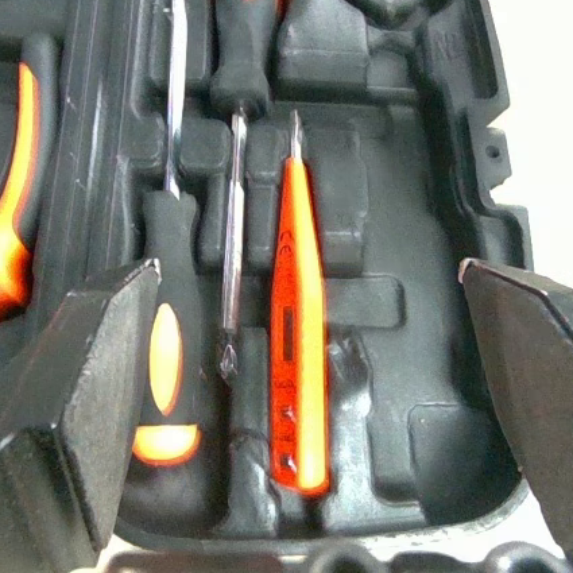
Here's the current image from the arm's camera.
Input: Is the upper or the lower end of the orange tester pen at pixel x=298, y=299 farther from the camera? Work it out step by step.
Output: Ends: upper x=296, y=112; lower x=300, y=496
Axis, lower to upper (right, down, forward): [0.00, -0.96, 0.29]
Result: upper
